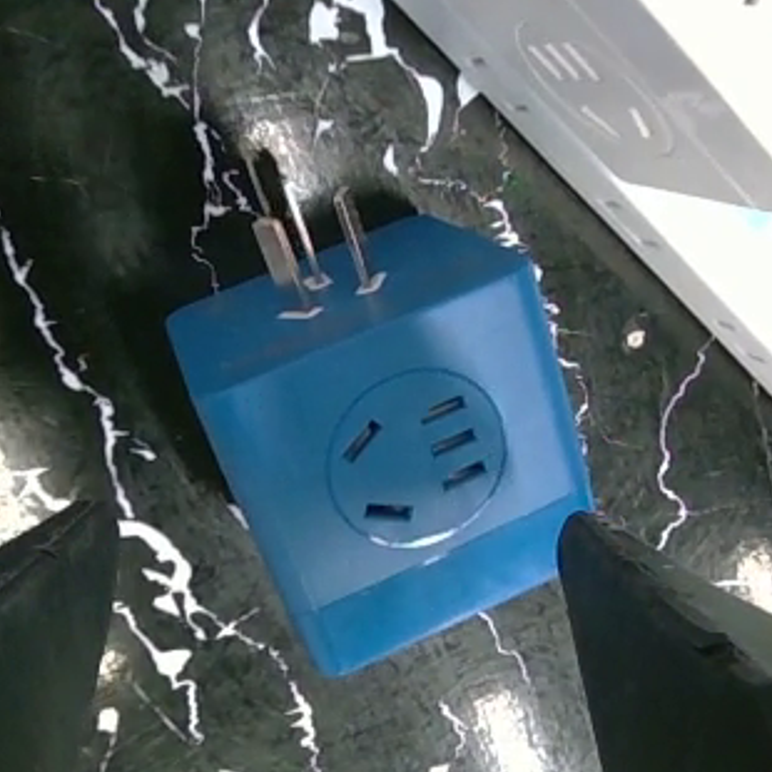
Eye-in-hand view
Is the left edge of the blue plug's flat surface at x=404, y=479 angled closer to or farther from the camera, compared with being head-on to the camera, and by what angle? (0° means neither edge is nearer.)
Closer by 18 degrees

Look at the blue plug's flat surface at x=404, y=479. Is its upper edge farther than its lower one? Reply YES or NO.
NO

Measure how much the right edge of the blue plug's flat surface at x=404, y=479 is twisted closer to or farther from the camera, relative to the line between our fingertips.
Farther by 14 degrees

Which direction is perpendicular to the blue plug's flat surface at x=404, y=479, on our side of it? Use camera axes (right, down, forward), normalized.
(0.27, 0.29, -0.92)

